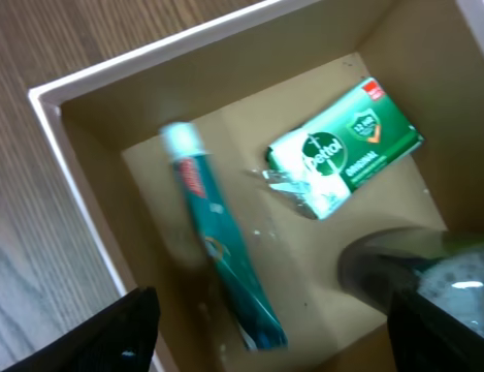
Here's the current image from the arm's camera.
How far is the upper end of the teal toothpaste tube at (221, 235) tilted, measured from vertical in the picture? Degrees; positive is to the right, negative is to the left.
-23
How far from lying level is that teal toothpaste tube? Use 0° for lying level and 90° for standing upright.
4 degrees
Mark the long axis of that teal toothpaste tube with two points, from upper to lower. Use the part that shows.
(174, 123) and (271, 353)
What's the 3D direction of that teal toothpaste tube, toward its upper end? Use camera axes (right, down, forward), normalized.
[-0.38, -0.92, 0.00]
